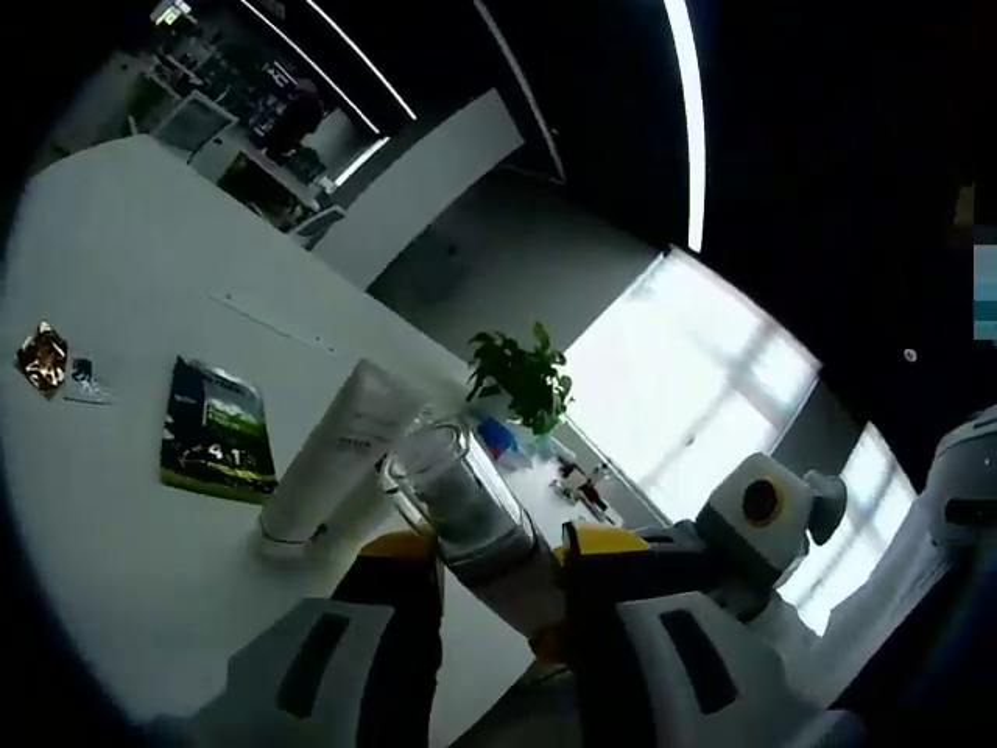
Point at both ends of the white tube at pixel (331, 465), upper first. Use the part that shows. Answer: (401, 377) and (267, 555)
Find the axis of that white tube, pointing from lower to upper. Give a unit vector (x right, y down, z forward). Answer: [0.68, -0.73, -0.06]
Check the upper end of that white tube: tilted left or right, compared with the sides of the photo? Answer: right
